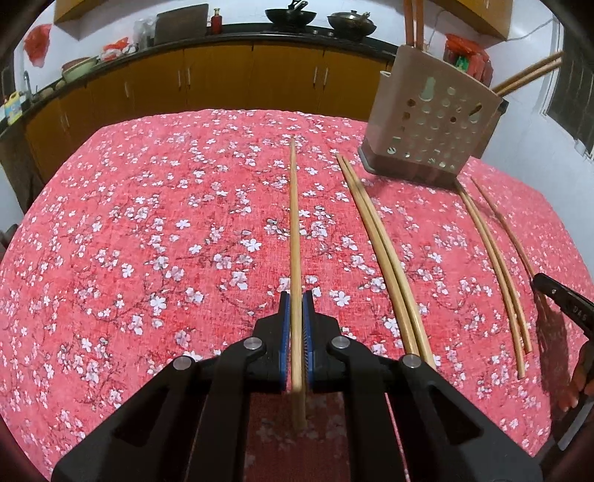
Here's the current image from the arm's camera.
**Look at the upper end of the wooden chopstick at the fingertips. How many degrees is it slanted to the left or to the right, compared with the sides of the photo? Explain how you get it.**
Ends: upper x=292, y=138; lower x=299, y=430
Result: To the left by 1 deg

